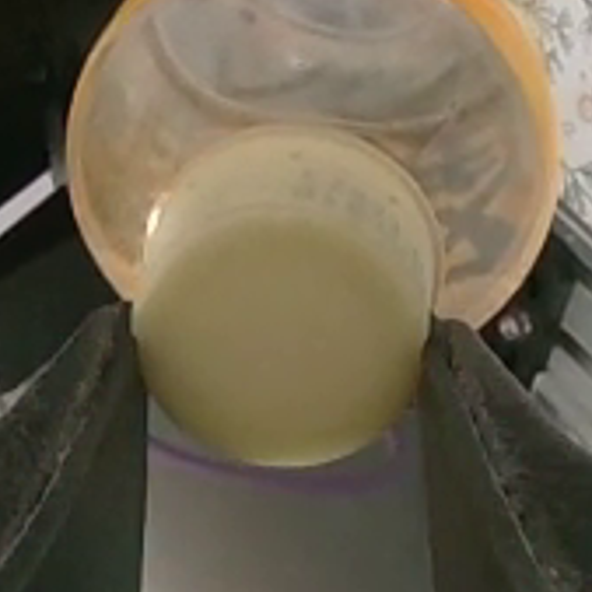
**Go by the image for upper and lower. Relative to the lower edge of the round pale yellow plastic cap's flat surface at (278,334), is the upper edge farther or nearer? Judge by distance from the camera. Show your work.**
Normal (right, down, forward): x=0.02, y=0.26, z=-0.97
Result: Nearer.

